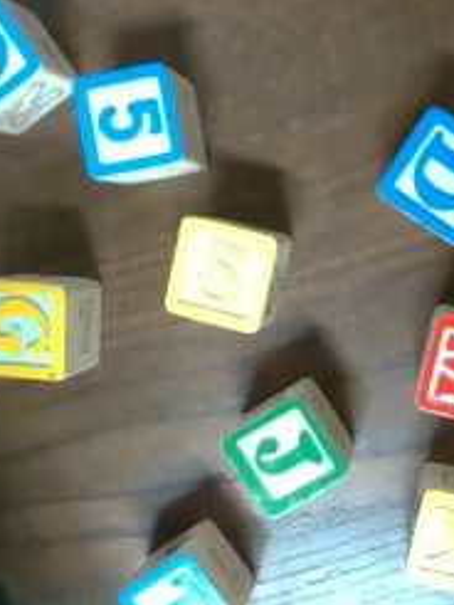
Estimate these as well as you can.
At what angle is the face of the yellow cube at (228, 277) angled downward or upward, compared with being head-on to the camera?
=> 4 degrees down
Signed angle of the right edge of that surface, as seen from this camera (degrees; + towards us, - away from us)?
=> 14
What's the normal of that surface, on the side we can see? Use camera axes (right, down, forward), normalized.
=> [-0.24, 0.10, -0.97]
